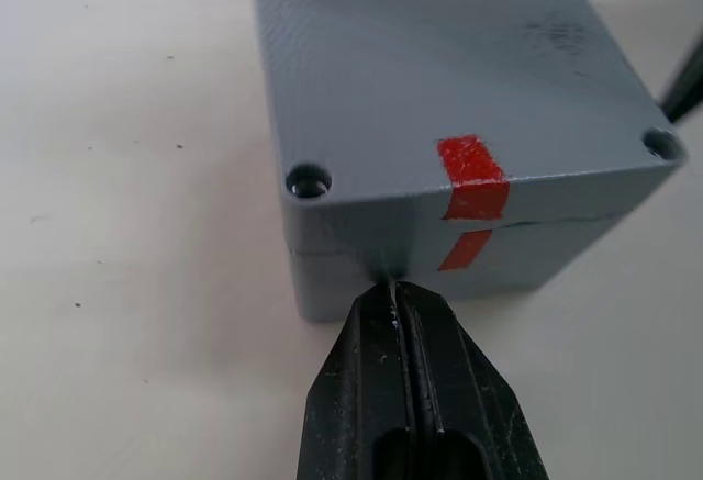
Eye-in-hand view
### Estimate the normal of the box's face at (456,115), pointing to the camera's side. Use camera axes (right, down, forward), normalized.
(0.04, -0.51, -0.86)

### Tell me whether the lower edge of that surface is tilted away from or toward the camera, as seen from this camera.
Toward

